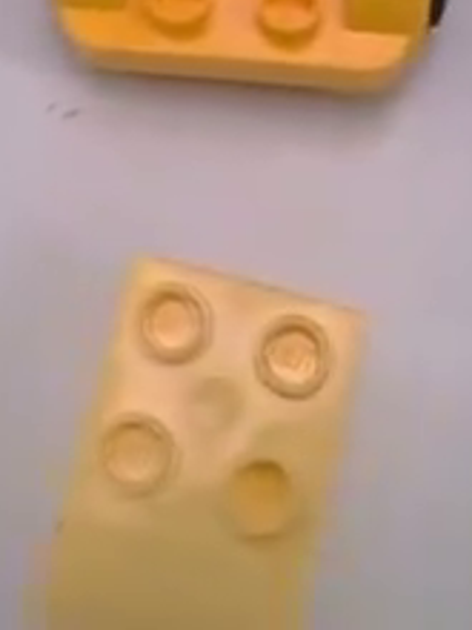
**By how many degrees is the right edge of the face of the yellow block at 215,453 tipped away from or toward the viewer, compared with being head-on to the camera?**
4 deg toward

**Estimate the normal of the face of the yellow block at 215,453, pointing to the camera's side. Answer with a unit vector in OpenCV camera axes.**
(-0.06, -0.10, -0.99)

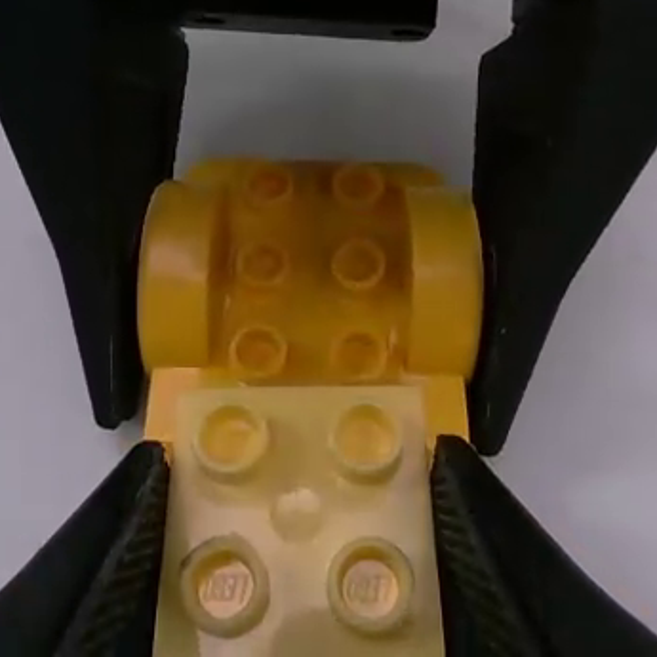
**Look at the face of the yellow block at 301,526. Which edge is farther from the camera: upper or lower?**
Upper

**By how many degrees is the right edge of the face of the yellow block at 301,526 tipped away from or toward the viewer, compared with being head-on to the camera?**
2 deg toward

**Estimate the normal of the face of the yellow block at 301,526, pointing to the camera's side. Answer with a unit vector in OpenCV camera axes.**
(0.00, -0.40, -0.92)

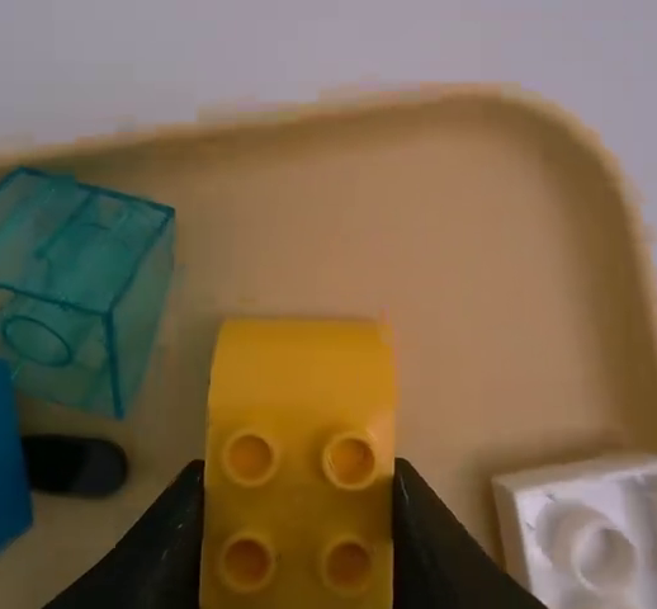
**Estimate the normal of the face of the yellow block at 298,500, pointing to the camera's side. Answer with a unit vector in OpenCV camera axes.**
(0.04, -0.20, -0.98)

